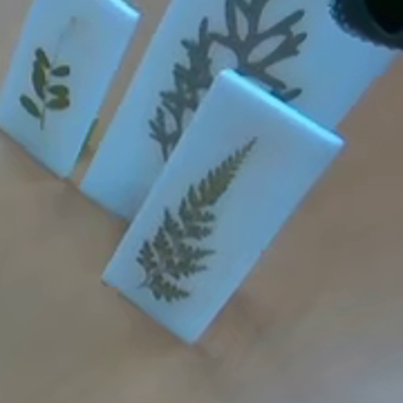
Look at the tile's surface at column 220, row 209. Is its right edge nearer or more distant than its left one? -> Nearer
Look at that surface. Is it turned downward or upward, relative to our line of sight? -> Down
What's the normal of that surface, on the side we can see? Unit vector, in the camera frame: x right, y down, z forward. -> [-0.49, 0.19, -0.85]
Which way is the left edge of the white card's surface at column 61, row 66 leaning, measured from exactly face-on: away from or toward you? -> Away
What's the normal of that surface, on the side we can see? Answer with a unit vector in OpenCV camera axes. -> [-0.52, 0.16, -0.84]
